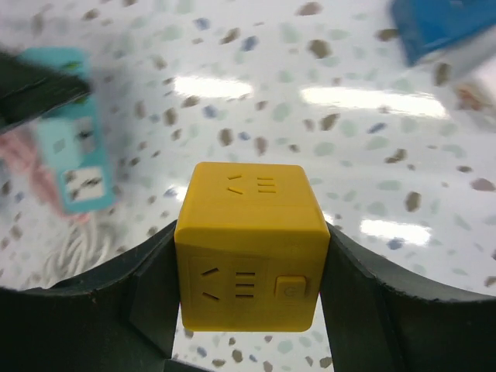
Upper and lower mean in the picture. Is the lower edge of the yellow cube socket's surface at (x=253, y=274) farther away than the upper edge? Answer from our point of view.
Yes
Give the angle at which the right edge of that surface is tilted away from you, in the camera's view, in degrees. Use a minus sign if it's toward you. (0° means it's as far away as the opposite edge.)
2
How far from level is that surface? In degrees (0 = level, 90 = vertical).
21 deg
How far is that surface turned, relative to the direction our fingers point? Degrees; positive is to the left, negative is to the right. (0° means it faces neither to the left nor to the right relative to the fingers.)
-2
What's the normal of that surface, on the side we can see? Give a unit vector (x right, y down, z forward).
(0.01, 0.40, -0.92)
